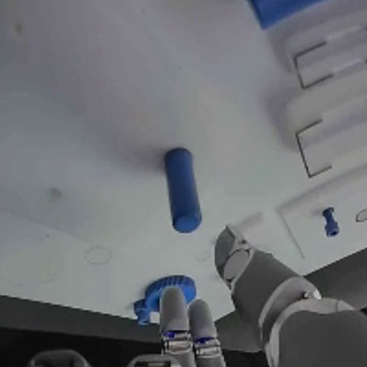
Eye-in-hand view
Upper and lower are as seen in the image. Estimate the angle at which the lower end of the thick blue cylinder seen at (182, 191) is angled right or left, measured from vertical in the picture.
8 degrees right
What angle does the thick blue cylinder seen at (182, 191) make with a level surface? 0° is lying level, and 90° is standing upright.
88 degrees
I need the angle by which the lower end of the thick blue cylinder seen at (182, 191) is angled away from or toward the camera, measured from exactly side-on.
45 degrees toward
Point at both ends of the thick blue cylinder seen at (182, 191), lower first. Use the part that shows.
(189, 232) and (176, 148)
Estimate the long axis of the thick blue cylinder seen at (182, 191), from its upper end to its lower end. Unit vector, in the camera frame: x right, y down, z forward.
x=0.14, y=0.69, z=-0.71
